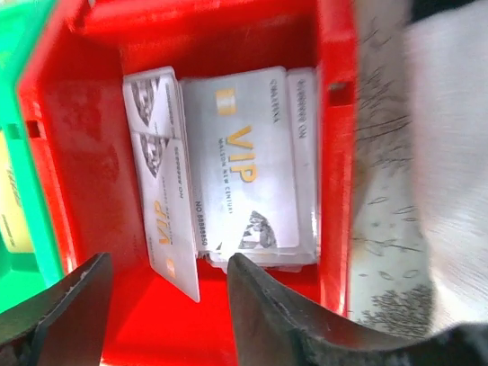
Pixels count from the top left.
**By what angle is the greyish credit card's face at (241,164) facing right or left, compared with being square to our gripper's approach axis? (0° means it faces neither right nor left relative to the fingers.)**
left by 18 degrees

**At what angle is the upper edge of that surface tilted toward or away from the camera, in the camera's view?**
toward by 15 degrees

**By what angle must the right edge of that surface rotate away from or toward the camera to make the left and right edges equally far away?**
turn it away from the camera by 7 degrees

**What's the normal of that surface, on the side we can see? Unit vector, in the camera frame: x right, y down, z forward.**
(-0.11, 0.29, -0.95)

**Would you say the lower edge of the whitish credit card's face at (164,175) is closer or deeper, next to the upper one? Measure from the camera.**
deeper

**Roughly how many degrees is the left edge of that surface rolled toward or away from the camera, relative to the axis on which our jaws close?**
away by 56 degrees

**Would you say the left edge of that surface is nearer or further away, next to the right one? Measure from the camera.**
further away

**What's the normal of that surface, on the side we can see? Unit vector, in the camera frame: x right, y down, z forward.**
(-0.72, 0.22, -0.66)

